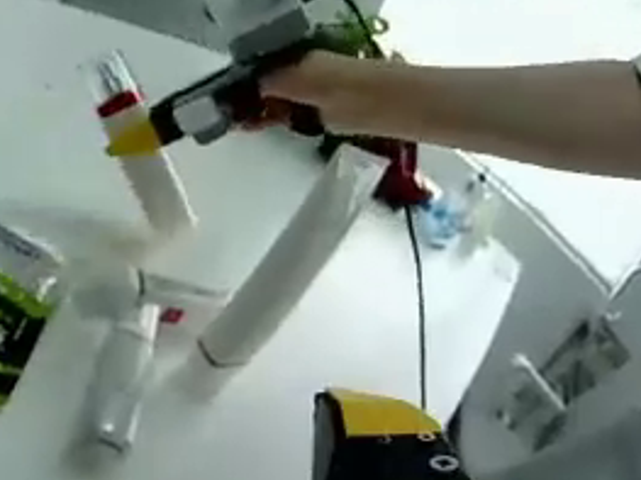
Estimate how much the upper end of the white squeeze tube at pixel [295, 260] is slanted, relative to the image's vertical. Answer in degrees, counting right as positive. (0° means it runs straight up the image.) 37
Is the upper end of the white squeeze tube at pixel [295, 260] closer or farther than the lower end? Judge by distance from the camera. closer
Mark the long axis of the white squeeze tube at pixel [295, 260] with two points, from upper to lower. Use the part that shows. [369, 150] and [211, 364]
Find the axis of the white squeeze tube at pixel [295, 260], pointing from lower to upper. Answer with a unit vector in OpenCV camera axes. x=0.58, y=-0.77, z=-0.28
